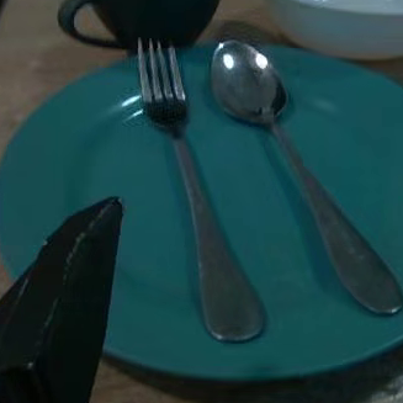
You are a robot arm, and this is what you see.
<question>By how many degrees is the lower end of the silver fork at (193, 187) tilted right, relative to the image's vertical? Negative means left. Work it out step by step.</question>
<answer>Ends: lower (241, 342); upper (148, 37)
Result: 17</answer>
